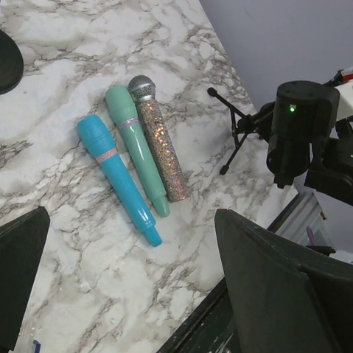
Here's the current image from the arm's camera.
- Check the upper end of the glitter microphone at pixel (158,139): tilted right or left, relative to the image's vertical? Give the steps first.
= Ends: upper (136,76); lower (180,200)
Result: Left
